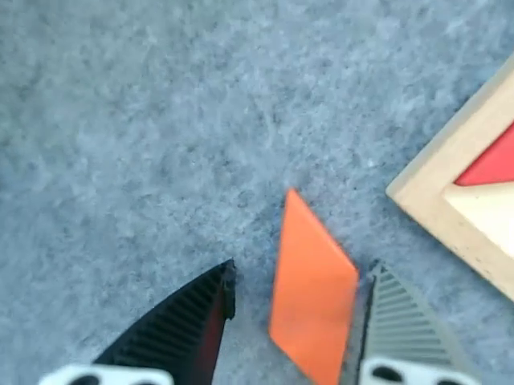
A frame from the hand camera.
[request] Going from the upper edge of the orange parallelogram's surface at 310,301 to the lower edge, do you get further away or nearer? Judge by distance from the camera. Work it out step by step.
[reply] Normal (right, down, forward): x=-0.06, y=0.36, z=-0.93
Result: further away
